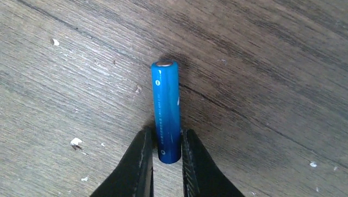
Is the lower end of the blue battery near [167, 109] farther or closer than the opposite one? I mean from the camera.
Farther.

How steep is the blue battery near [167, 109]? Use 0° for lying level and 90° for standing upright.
1 deg.

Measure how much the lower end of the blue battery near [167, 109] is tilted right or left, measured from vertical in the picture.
Right by 3 deg.

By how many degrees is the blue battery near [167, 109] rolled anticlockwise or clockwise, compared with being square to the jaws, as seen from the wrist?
Anticlockwise by 2 deg.

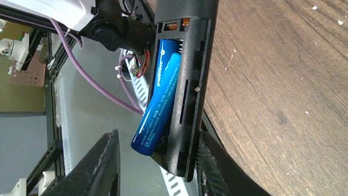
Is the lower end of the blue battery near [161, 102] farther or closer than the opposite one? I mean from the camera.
Farther.

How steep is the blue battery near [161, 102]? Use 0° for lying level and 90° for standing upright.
3 deg.

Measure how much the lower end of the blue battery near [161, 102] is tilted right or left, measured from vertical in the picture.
Left by 18 deg.

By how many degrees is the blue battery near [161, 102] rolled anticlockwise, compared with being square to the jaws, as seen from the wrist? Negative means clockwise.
-20

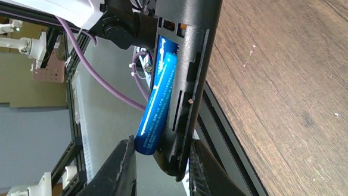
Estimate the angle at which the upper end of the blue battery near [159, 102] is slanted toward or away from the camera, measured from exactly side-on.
Toward by 15 deg.

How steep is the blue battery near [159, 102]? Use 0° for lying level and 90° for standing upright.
0 deg.

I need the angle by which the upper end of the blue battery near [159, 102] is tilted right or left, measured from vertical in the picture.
Right by 15 deg.

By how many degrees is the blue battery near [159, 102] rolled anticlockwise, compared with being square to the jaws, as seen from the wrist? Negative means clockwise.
-16

